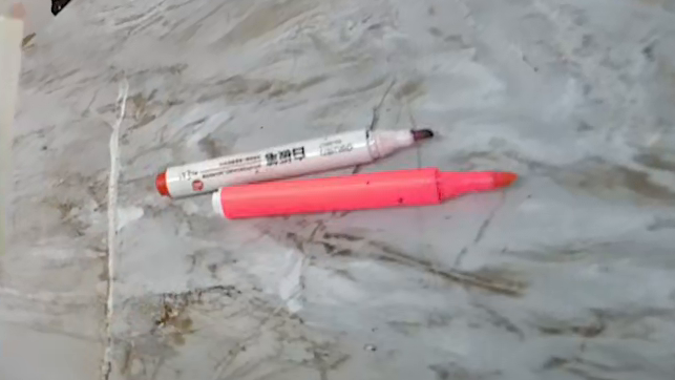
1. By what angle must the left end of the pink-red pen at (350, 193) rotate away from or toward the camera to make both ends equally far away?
Turn it toward the camera by 10°.
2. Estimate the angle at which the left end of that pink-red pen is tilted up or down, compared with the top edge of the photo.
Down by 5°.
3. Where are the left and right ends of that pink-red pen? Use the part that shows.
(212, 205) and (517, 178)
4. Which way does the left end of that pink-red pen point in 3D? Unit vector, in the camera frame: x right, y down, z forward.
x=-0.98, y=0.10, z=0.18
